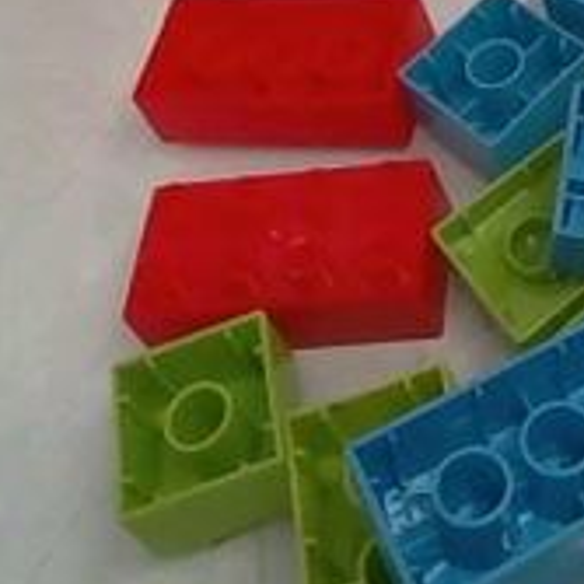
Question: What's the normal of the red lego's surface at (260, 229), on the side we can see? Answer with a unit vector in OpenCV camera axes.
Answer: (-0.31, -0.43, -0.85)

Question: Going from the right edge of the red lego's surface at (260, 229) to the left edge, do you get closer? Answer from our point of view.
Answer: No.

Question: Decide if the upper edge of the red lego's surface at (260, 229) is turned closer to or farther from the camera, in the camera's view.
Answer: Farther.

